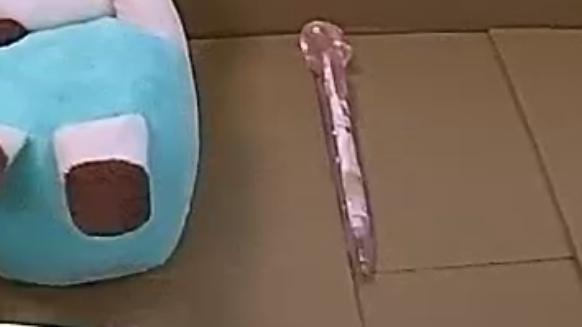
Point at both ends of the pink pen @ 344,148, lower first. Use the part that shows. 366,277 and 320,19
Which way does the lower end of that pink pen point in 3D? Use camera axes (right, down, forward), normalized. x=0.08, y=0.68, z=-0.73
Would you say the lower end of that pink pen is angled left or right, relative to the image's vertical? right
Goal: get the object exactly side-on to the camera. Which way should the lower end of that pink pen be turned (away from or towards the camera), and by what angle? turn it 48 deg away from the camera
